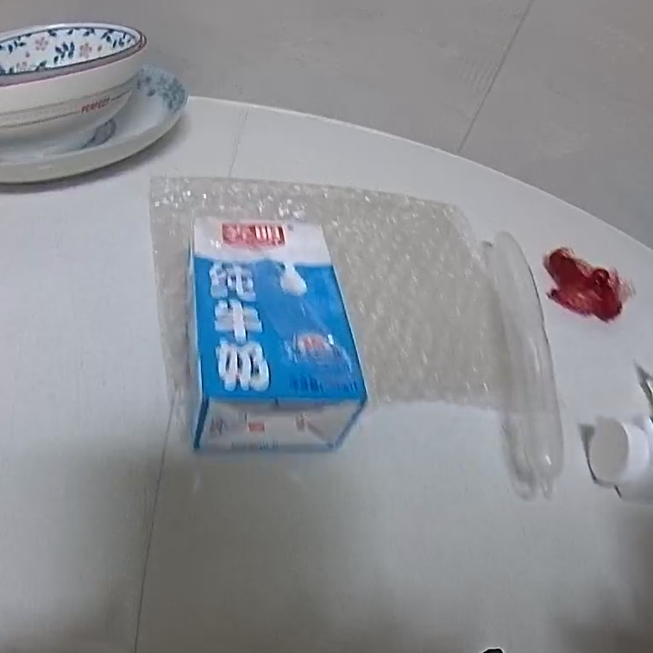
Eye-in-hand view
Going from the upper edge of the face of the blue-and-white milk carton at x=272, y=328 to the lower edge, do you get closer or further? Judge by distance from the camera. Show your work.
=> Normal (right, down, forward): x=0.30, y=-0.65, z=-0.70
Result: closer
